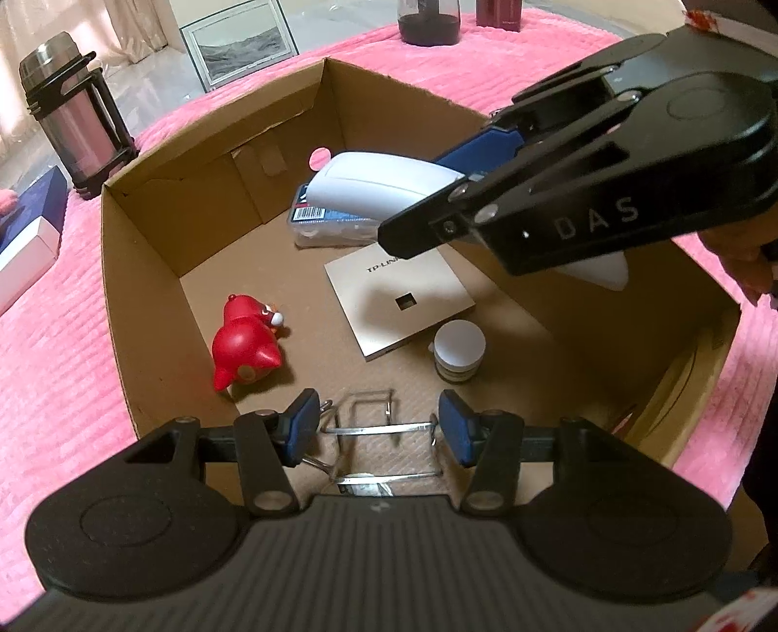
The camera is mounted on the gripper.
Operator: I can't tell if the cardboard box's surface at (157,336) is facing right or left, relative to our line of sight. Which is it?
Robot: right
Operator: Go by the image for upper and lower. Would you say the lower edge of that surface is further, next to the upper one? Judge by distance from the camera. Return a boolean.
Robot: false
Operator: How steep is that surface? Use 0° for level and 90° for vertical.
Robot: 88°
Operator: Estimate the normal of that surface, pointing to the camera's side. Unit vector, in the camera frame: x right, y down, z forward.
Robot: (0.79, -0.57, 0.22)
